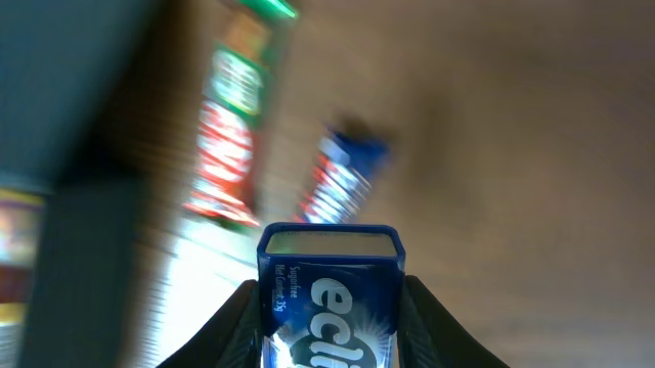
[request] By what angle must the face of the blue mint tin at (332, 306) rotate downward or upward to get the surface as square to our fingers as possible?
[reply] turn it downward by 9°
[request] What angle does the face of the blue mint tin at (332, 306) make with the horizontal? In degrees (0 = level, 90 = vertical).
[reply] 8°
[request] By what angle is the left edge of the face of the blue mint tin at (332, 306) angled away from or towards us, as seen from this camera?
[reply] towards us by 1°
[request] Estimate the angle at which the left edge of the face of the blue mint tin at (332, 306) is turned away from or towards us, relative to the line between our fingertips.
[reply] 0°
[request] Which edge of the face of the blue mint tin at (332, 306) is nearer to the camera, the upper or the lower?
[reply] the upper edge
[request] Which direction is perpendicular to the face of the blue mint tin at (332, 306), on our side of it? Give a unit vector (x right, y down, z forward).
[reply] (0.00, 0.26, -0.96)
